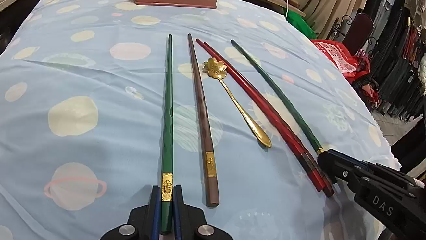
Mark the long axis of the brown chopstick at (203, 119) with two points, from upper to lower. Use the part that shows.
(188, 33) and (213, 206)

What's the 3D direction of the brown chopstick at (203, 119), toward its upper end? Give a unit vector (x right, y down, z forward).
(-0.13, -0.76, 0.64)

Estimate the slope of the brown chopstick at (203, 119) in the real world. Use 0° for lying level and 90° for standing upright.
0 deg

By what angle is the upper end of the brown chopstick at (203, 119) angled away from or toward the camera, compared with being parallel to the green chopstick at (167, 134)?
0 deg

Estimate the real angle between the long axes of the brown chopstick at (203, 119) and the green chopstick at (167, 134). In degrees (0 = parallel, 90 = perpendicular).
1 deg

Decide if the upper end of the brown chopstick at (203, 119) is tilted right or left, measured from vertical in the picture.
left

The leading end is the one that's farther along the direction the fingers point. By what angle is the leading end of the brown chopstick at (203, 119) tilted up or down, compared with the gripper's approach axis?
39 deg up

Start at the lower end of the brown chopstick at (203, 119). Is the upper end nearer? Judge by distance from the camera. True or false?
false

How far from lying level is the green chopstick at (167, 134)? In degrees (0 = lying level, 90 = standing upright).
0 deg

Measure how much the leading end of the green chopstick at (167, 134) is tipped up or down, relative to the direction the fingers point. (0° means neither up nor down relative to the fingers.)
39 deg up

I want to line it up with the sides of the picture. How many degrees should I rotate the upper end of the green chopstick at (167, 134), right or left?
turn it 1 deg left

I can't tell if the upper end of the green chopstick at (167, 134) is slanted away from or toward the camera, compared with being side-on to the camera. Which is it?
away from the camera

